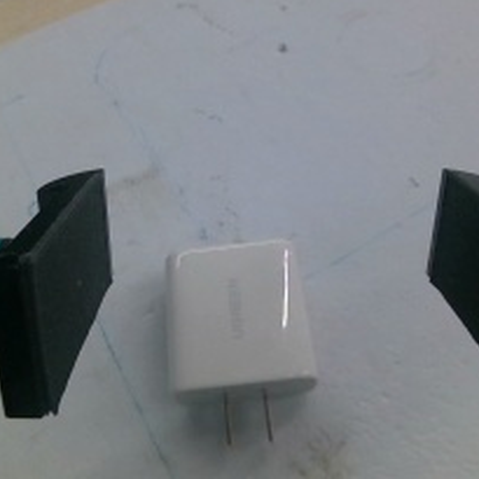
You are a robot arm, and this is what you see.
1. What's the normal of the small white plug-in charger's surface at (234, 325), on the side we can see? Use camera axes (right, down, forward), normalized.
(-0.02, -0.50, -0.87)
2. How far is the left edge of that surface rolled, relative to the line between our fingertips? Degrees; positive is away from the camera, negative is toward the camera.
3
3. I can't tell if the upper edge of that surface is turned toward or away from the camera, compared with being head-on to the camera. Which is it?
away
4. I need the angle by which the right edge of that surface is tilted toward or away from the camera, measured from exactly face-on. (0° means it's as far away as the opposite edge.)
toward by 2 deg
